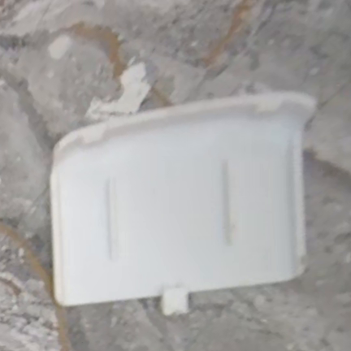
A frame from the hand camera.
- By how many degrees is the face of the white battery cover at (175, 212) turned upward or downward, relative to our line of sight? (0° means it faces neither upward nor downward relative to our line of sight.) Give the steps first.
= Normal (right, down, forward): (0.33, -0.33, -0.88)
Result: 18° upward.
